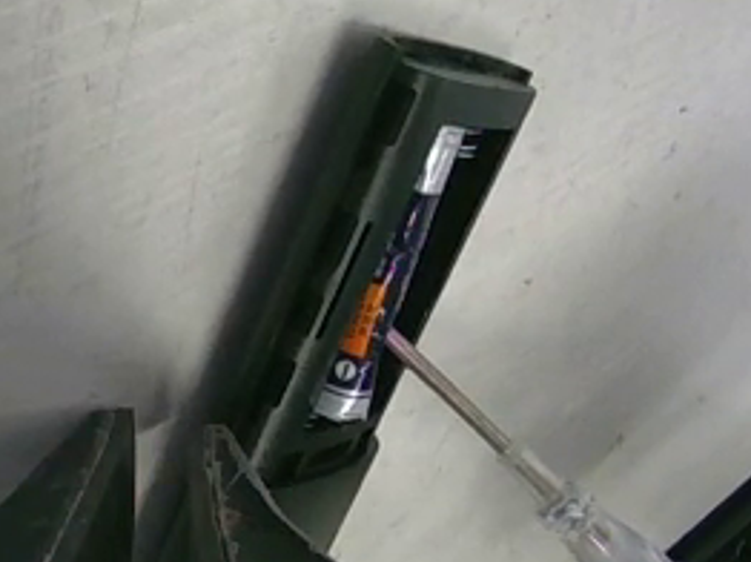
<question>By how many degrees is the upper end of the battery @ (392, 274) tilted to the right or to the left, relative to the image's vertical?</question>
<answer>right by 23°</answer>
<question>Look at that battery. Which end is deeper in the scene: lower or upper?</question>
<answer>lower</answer>
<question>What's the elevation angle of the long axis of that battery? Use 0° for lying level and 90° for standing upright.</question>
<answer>4°</answer>
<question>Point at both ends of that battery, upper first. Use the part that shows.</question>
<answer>(456, 126) and (330, 419)</answer>
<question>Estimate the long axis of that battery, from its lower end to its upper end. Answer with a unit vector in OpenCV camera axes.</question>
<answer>(0.38, -0.90, -0.22)</answer>
